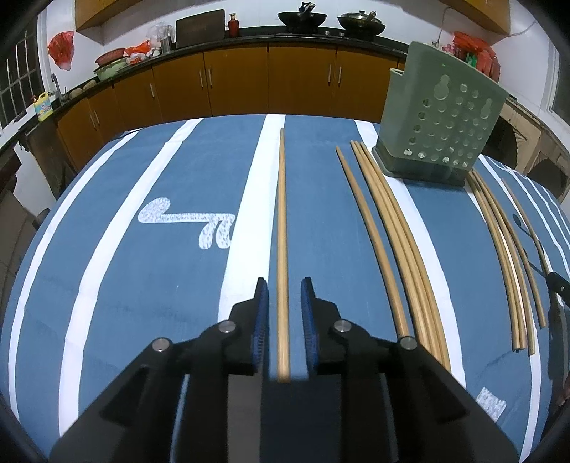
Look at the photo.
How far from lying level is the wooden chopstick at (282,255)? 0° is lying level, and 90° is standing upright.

0 degrees

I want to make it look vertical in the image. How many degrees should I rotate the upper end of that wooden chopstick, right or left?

0 degrees

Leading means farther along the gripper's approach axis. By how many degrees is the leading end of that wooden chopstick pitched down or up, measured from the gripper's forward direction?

36 degrees up

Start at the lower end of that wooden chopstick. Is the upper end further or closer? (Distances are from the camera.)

further

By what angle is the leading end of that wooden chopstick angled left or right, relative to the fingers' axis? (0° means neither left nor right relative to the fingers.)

1 degree left

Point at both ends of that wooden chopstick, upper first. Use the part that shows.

(281,128) and (283,382)

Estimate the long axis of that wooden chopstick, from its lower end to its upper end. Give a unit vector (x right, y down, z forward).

(-0.01, -0.78, 0.63)

